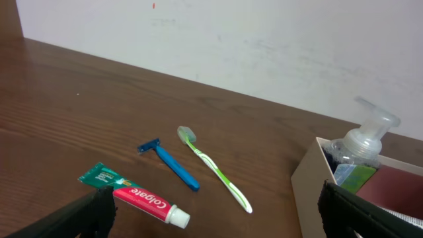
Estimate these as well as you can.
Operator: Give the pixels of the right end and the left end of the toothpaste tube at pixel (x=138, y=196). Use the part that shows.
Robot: (x=187, y=223) and (x=87, y=167)
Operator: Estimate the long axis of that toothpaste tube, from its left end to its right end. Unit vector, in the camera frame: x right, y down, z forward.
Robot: (0.89, 0.34, -0.29)
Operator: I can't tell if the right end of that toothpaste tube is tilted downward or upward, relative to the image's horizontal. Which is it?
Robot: Downward
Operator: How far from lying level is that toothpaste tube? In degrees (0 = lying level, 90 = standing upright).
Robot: 4 degrees
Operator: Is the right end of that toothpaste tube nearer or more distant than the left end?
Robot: Nearer
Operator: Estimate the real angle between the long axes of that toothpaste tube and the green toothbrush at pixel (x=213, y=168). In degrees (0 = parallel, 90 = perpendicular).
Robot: 27 degrees
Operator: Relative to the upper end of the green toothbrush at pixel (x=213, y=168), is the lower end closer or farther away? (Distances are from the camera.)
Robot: Closer
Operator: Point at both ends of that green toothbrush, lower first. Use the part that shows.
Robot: (x=252, y=211) and (x=177, y=128)
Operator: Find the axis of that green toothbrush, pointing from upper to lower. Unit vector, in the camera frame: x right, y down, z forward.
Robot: (0.60, 0.54, -0.59)
